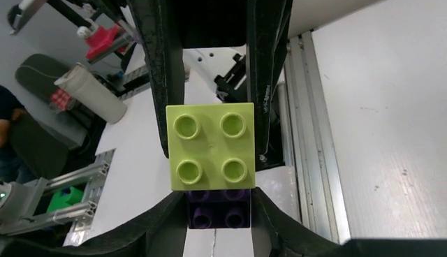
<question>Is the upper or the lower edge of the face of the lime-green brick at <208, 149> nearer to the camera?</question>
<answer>Upper.</answer>
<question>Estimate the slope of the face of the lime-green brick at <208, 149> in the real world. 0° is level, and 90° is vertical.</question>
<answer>53 degrees.</answer>
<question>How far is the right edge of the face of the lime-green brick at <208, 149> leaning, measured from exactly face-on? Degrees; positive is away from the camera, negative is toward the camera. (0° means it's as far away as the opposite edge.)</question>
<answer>-4</answer>
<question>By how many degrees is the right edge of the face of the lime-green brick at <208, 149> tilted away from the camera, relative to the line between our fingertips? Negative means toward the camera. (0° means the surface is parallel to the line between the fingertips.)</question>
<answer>0</answer>
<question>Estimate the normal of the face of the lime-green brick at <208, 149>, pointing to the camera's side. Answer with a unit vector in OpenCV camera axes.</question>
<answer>(-0.02, 0.08, -1.00)</answer>
